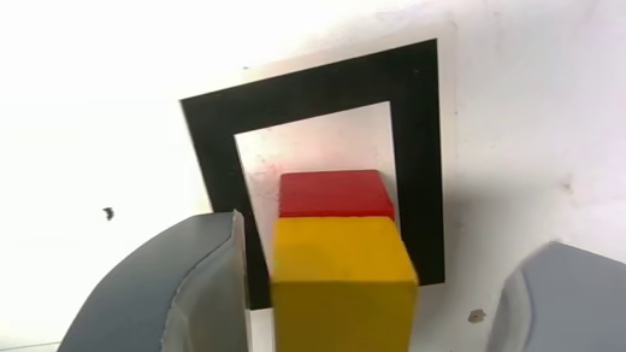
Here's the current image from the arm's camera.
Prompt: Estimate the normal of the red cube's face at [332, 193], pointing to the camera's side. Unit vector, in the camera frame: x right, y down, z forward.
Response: (-0.03, -0.94, -0.33)

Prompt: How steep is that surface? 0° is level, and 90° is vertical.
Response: 88 degrees.

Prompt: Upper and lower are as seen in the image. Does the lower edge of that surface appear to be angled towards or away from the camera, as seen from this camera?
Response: Towards.

